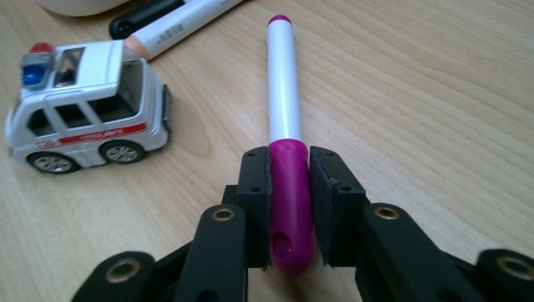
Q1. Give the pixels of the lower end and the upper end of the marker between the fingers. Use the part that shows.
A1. column 296, row 273 and column 277, row 15

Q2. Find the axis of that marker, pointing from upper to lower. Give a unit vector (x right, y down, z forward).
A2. [0.03, 0.88, -0.47]

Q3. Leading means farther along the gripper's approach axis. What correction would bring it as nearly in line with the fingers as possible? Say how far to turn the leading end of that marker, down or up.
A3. Turn it 44° down.

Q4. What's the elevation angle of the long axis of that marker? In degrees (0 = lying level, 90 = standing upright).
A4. 3°.

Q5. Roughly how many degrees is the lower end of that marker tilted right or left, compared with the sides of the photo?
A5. 4° right.

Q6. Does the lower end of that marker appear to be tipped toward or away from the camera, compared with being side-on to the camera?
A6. Toward.

